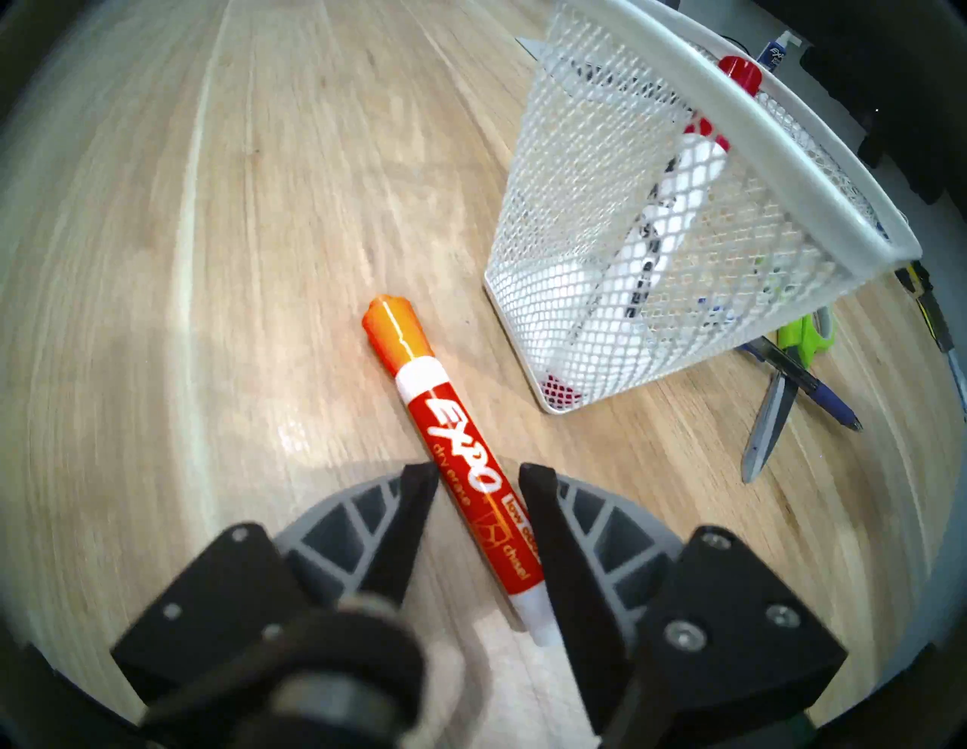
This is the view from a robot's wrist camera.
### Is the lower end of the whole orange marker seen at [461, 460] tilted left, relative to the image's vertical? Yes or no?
no

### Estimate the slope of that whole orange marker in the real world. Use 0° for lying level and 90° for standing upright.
0°

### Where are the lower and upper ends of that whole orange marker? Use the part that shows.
[560, 639] and [376, 297]

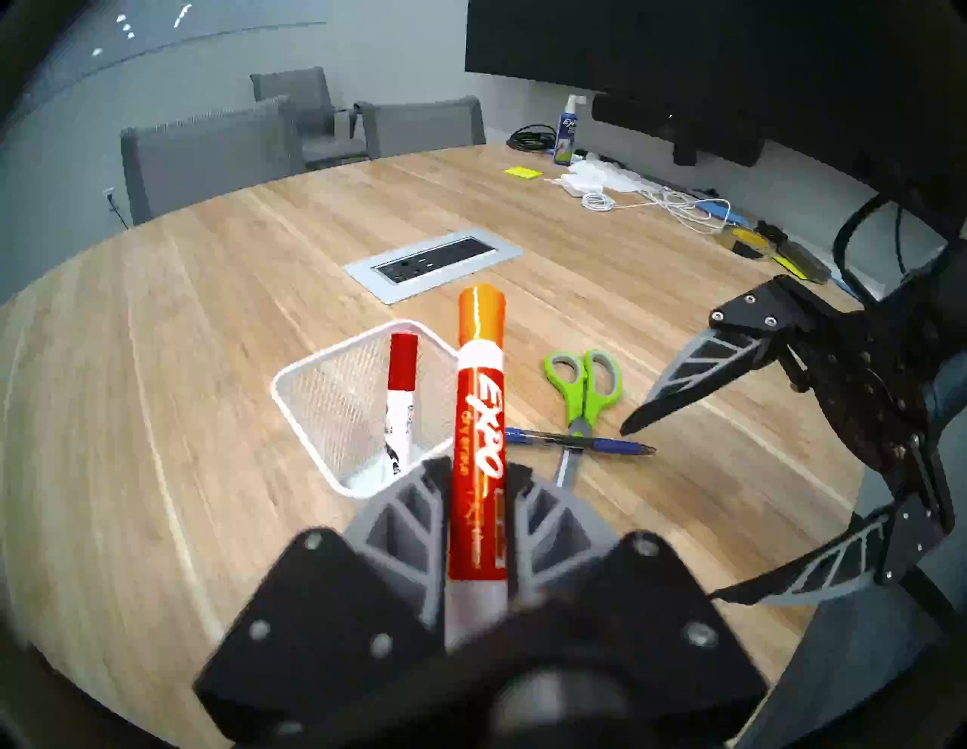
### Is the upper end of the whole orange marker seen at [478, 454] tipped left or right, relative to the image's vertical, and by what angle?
1° right

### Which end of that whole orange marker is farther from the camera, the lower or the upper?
upper

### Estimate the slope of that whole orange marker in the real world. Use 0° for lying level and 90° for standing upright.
21°

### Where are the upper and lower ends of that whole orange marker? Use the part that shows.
[480, 283] and [476, 646]

